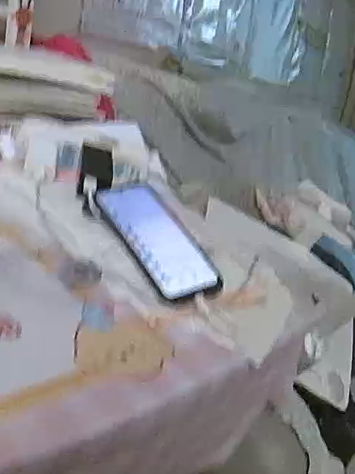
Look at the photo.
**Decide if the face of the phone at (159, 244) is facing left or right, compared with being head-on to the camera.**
Right

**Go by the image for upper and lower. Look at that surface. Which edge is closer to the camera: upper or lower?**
Lower

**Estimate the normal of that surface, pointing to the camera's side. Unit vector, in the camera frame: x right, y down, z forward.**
(0.24, -0.76, -0.61)

